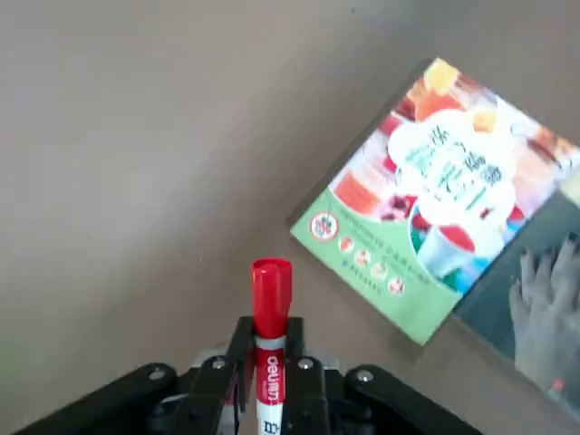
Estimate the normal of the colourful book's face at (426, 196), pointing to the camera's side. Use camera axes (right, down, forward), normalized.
[-0.14, -0.12, -0.98]
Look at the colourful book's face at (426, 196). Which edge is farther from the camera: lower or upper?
upper
